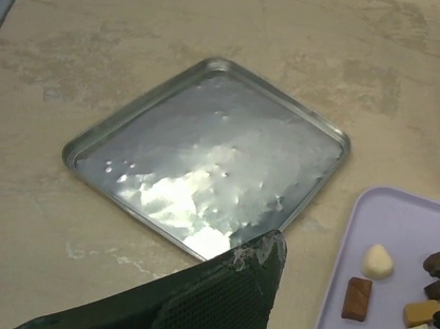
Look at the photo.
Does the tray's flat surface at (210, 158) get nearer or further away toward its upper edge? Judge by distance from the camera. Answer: further away
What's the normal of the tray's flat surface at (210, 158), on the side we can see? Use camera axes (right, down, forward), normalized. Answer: (-0.04, -0.53, -0.85)
